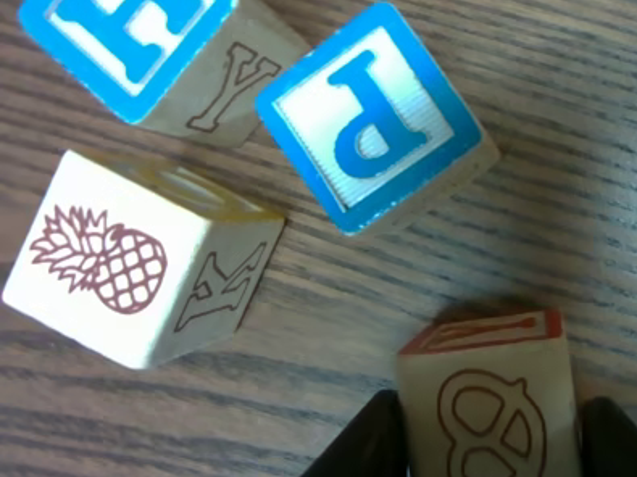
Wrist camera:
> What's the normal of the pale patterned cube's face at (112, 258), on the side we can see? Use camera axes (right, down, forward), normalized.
[-0.40, 0.04, -0.92]
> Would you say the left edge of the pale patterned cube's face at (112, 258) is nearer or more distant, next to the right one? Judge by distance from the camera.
More distant.
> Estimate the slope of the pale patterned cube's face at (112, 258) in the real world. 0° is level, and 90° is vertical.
1°.
